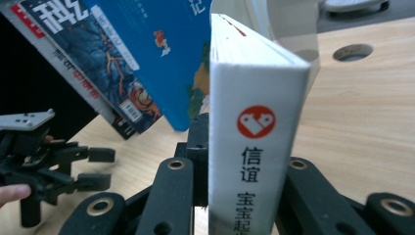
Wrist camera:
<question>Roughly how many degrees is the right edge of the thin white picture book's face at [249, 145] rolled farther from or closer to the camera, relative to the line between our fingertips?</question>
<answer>closer to the camera by 4 degrees</answer>
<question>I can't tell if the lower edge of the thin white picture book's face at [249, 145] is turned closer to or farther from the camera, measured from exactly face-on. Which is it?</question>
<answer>farther from the camera</answer>
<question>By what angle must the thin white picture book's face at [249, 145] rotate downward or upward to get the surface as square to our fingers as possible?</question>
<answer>turn it upward by 12 degrees</answer>
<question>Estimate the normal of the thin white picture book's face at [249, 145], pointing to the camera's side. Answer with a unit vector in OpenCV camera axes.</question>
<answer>x=-0.06, y=0.49, z=-0.87</answer>
